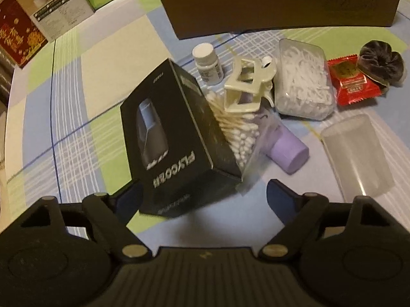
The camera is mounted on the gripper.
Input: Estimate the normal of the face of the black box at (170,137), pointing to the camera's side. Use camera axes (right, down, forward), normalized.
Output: x=-0.56, y=-0.19, z=-0.80
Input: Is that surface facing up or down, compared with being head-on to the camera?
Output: Up
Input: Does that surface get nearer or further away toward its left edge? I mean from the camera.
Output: Further away
